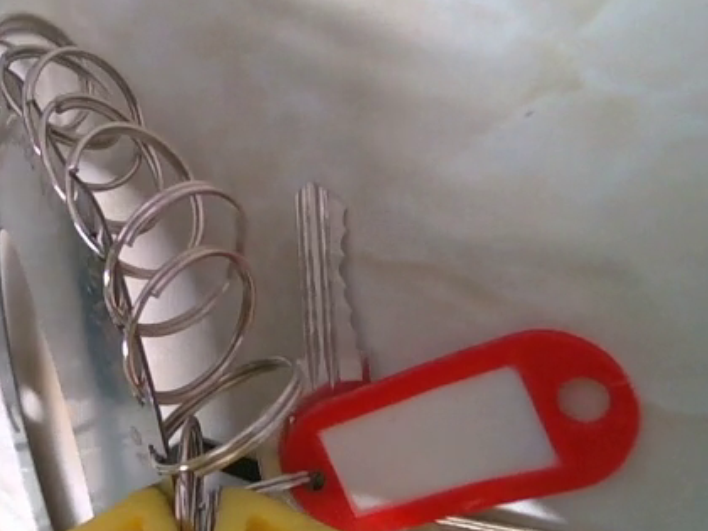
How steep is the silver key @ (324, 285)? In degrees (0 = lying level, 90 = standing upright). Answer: 1 deg
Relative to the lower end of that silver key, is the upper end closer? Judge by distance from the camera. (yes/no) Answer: yes
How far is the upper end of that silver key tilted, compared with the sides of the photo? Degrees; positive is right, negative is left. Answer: -5
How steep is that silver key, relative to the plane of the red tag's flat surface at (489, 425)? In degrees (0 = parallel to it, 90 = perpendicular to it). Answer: 2 deg
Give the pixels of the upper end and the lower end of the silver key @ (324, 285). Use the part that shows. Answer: (315, 183) and (333, 387)
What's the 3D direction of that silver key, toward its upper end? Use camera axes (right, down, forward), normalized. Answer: x=-0.08, y=-0.99, z=-0.15
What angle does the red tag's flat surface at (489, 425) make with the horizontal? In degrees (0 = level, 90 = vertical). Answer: 6 deg
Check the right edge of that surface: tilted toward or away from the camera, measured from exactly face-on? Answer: toward the camera
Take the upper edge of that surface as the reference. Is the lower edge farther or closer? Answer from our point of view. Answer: farther
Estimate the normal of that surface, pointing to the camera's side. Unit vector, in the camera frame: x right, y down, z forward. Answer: x=-0.40, y=0.14, z=-0.91
